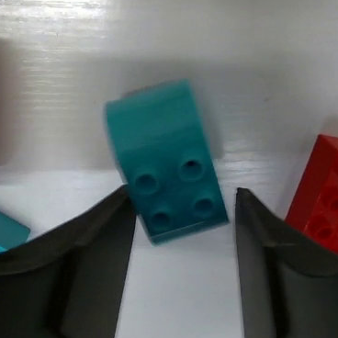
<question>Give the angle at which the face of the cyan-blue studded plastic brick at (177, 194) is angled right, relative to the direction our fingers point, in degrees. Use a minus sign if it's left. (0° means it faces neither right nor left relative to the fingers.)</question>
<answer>9</answer>
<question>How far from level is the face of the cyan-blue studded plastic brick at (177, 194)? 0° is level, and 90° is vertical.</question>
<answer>4°</answer>
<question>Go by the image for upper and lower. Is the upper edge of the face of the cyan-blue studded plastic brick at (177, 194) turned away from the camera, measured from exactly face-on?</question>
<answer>no</answer>
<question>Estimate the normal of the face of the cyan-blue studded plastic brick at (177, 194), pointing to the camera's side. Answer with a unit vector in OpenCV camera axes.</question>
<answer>x=0.07, y=0.40, z=-0.92</answer>
